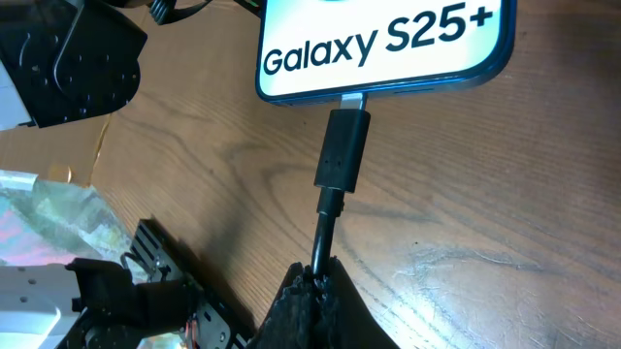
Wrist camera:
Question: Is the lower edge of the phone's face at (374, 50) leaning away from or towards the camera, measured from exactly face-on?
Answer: Towards.

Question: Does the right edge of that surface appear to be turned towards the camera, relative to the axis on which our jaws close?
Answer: Yes.

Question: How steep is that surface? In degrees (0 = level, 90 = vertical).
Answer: 9°.

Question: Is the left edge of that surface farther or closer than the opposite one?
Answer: Farther.

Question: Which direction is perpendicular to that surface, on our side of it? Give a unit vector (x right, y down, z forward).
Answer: [-0.53, -0.07, -0.85]

